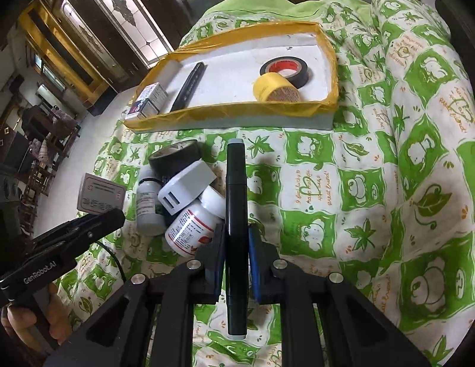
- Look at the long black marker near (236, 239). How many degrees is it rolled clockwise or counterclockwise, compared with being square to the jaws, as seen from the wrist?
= 1 deg counterclockwise.
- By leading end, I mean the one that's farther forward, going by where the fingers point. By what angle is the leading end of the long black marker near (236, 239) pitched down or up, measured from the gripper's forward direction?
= 58 deg up.
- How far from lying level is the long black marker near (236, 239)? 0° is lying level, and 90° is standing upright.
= 6 deg.
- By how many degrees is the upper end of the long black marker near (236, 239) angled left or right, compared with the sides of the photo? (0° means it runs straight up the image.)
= 1 deg left.
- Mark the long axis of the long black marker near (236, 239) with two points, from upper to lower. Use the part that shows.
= (235, 138) and (238, 337)
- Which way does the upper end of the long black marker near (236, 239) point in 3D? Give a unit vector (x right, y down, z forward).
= [-0.02, -0.96, 0.29]
